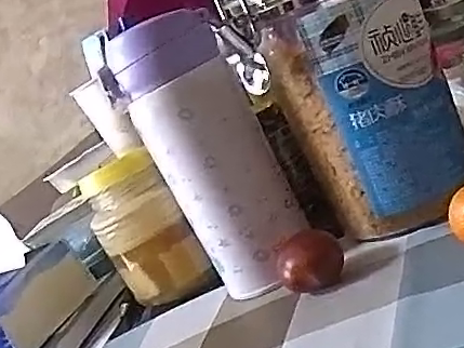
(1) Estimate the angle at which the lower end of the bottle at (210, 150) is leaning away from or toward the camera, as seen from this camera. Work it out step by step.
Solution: Ends: lower (276, 285); upper (148, 18)
Axis, upper to lower (right, down, forward): (0.43, 0.89, 0.14)
Result: 6 degrees away from the camera
